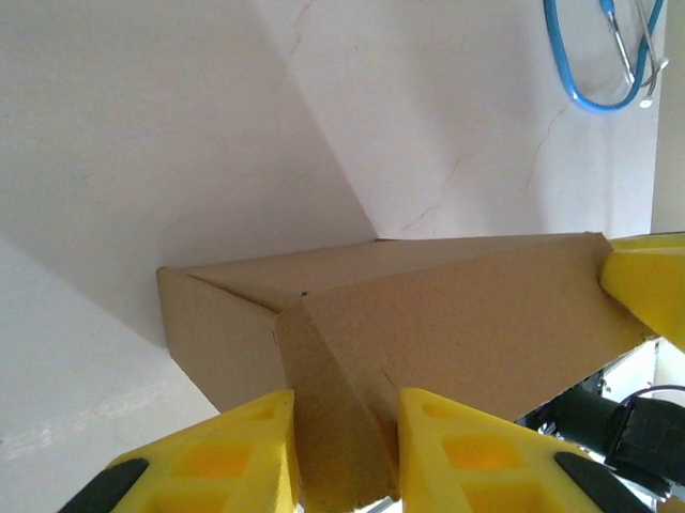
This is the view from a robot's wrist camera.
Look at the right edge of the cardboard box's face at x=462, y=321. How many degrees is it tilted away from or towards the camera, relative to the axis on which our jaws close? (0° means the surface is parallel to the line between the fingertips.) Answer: away by 29°
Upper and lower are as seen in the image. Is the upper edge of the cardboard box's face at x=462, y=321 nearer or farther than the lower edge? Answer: farther
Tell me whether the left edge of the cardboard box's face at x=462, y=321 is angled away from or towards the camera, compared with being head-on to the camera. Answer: towards
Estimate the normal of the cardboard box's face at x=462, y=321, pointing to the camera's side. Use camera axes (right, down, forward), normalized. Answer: [0.47, -0.37, -0.80]
